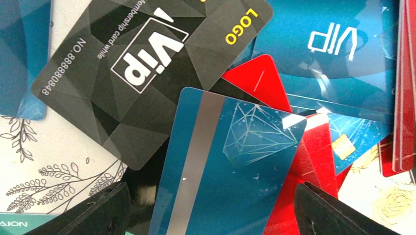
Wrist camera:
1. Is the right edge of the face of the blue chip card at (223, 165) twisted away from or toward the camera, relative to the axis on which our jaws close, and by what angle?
3° away from the camera.
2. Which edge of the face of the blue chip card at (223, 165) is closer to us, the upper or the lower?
The upper edge.
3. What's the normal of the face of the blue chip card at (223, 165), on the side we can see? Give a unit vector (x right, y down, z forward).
(0.03, 0.26, -0.97)
